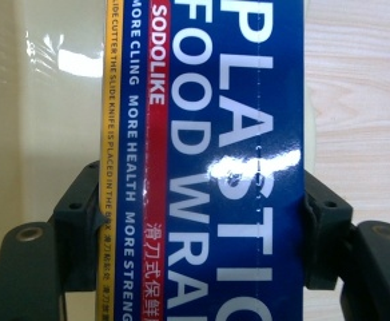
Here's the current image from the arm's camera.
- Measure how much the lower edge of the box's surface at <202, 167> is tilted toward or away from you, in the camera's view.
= Toward by 2°
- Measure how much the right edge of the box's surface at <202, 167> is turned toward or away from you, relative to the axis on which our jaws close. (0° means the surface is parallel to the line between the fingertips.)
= Away by 1°
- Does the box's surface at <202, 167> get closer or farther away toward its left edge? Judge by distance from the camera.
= Closer
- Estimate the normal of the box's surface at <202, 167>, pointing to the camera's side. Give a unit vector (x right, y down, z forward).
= [0.13, -0.06, -0.99]
